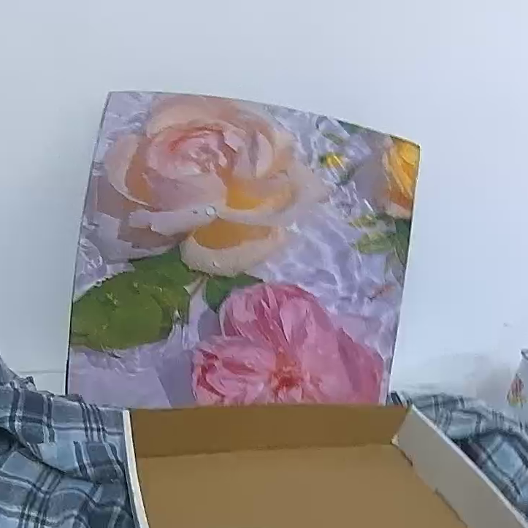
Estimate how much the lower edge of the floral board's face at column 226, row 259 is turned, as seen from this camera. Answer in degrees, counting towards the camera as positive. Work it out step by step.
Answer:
Normal (right, down, forward): x=0.21, y=-0.12, z=-0.97
Result: 8
